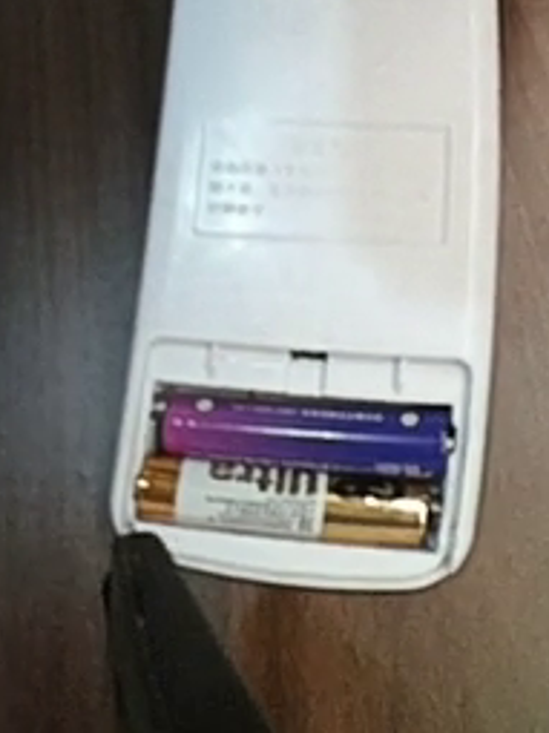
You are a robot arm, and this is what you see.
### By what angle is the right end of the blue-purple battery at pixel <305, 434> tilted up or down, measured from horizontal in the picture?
5 deg down.

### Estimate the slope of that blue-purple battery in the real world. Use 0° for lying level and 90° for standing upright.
3 deg.

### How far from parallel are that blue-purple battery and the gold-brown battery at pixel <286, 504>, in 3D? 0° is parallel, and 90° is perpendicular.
0 deg.

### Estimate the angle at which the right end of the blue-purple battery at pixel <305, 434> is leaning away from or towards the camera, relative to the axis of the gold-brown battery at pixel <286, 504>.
0 deg.

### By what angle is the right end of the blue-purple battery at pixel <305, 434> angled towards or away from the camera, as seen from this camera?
0 deg.

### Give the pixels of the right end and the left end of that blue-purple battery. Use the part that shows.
<452, 443> and <158, 420>

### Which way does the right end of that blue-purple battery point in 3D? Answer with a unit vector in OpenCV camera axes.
(1.00, 0.09, -0.04)

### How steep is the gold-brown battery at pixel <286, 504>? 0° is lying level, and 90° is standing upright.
3 deg.

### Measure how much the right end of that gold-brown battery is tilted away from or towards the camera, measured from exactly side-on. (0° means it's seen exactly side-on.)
0 deg.

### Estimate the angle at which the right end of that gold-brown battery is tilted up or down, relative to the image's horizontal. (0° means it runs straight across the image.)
5 deg down.

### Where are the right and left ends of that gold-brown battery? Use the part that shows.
<437, 513> and <135, 488>

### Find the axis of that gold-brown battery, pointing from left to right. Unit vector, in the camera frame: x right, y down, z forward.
(1.00, 0.09, -0.04)

